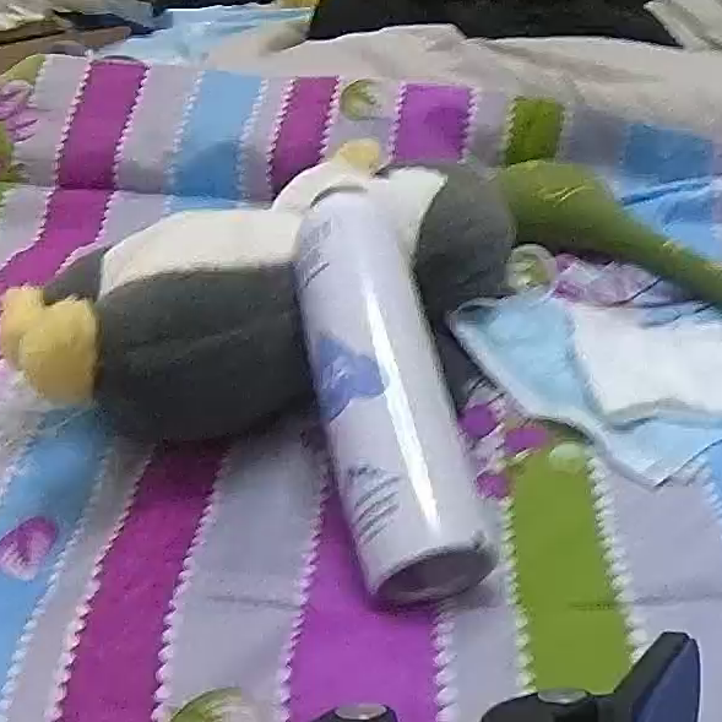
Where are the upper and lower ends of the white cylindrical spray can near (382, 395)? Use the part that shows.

(338, 190) and (441, 597)

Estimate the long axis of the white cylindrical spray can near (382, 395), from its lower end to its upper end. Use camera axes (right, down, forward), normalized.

(-0.20, -0.79, 0.58)

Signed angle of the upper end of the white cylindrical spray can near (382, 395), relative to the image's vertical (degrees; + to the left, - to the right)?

14

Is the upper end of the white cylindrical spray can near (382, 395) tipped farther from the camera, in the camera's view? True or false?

true

